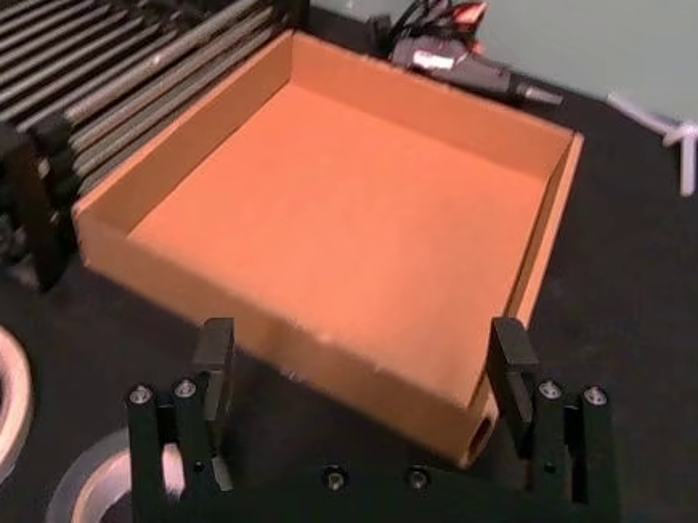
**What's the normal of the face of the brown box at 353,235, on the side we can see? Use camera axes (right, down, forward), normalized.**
(0.12, -0.64, -0.76)

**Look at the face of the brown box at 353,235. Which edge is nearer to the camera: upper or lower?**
lower

